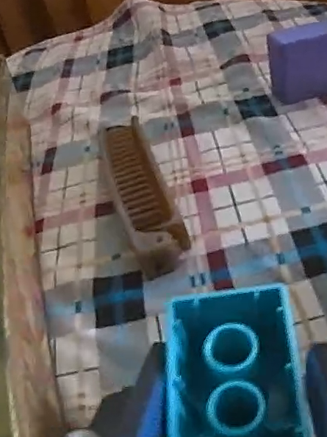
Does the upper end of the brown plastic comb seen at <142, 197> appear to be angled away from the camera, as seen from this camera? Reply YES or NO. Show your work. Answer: Ends: upper <114, 122>; lower <170, 271>
Axis, lower to upper (right, down, forward): x=-0.26, y=-0.62, z=0.74
Result: YES
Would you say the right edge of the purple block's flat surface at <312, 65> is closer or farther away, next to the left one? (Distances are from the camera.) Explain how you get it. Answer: Normal (right, down, forward): x=0.21, y=0.61, z=-0.77
Result: Farther away
